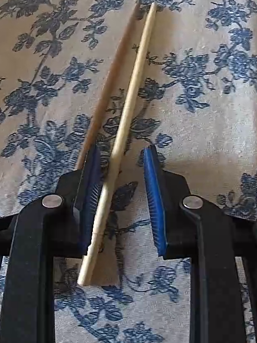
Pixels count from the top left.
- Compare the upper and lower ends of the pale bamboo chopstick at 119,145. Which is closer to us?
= lower
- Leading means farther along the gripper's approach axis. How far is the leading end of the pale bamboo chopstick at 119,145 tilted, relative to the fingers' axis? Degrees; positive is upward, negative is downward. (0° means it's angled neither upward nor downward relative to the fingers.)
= 45
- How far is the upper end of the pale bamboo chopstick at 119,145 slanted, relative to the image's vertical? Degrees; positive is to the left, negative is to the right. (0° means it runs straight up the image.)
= -14
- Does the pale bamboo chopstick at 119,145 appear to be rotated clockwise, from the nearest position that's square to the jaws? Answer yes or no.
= yes
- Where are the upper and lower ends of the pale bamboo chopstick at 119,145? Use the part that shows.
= 153,2 and 83,286
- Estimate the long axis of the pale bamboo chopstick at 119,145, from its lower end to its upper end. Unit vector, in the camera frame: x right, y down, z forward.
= x=0.22, y=-0.95, z=0.21
